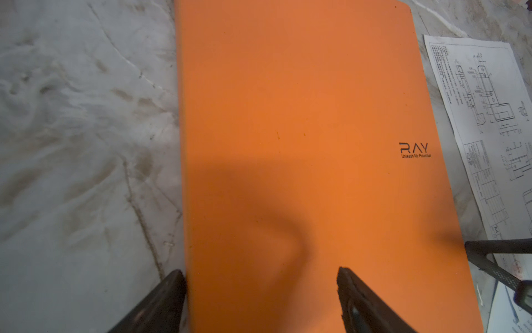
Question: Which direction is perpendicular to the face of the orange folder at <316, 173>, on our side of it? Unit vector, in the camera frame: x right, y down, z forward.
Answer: [0.32, -0.18, -0.93]

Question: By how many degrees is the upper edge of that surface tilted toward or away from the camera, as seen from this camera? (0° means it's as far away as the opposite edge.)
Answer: 11 deg away

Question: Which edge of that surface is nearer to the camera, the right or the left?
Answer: left

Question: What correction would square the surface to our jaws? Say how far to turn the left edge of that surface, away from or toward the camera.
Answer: turn it 17 deg away from the camera

